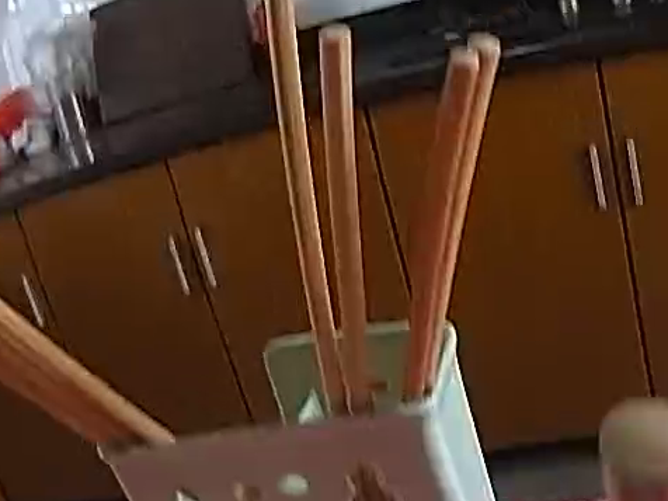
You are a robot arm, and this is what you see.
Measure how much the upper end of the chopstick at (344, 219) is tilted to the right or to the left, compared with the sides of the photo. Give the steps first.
Ends: upper (336, 25); lower (362, 412)
Result: To the left by 4 deg.

